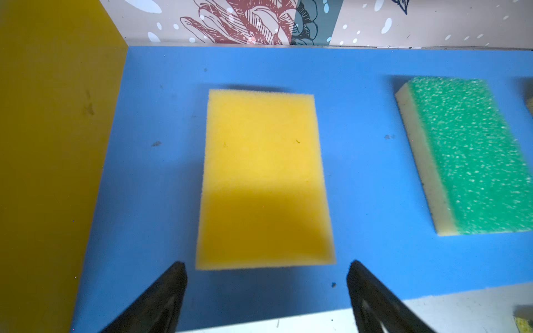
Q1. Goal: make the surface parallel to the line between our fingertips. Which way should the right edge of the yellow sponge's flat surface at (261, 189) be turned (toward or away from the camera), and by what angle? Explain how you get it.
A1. Normal (right, down, forward): x=0.10, y=-0.30, z=-0.95
Line between the fingertips: x=1.00, y=0.00, z=0.02
Result: turn it 5° toward the camera

